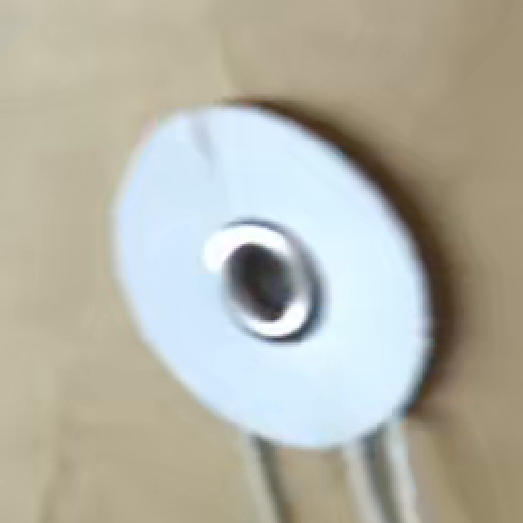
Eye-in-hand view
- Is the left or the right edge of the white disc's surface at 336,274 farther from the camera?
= left
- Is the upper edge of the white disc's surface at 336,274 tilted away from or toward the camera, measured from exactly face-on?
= toward
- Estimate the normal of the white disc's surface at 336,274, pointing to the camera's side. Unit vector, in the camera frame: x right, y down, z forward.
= (-0.53, 0.49, -0.69)
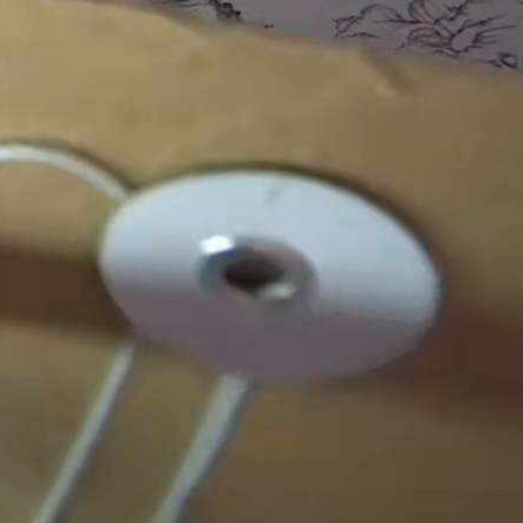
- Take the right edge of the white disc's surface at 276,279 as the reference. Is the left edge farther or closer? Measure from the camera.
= closer
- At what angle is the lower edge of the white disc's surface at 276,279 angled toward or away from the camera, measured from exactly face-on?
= 47° away
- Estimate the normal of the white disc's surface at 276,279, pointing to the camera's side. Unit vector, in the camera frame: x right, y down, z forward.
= (0.17, 0.71, -0.68)
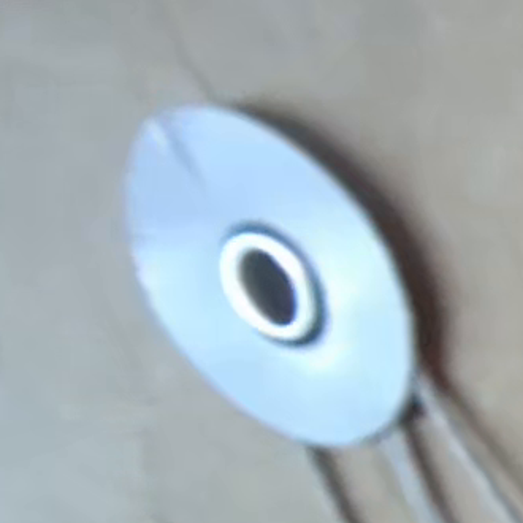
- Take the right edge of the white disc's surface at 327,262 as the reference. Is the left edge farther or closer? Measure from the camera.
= farther
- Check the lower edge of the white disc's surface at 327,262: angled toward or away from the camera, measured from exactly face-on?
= away
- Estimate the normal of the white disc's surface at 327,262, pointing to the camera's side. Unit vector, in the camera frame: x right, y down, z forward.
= (-0.75, 0.24, -0.62)
